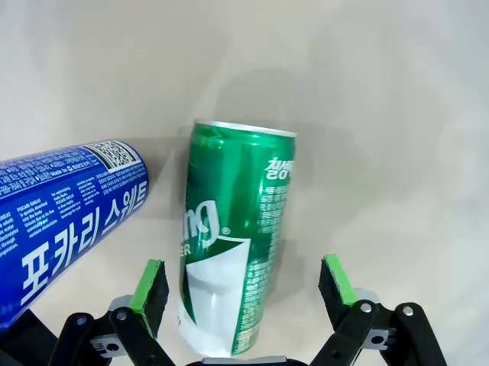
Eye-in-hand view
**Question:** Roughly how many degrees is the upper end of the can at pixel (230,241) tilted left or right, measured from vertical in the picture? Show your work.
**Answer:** Ends: upper (246,125); lower (215,356)
Result: 7 deg right

